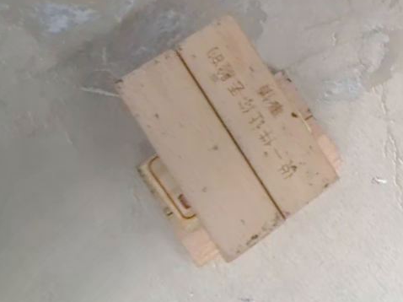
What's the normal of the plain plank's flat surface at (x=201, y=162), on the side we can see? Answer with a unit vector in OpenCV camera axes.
[-0.19, -0.14, -0.97]

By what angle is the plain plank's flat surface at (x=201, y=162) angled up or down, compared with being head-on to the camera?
7 deg up.

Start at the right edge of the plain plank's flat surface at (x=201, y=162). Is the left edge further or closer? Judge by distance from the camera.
Further.

